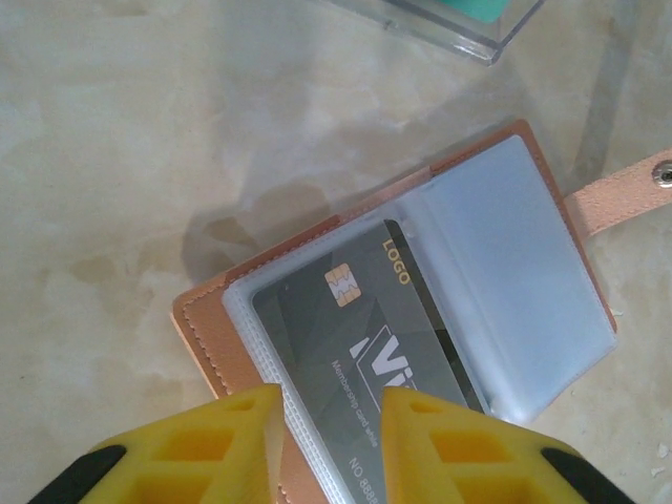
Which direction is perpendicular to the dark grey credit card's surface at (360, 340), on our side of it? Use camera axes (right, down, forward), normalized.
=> (0.43, -0.11, -0.90)
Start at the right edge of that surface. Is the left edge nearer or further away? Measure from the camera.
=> Nearer
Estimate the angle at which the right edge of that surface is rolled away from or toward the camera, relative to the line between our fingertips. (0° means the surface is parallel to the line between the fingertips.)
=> Away by 25 degrees
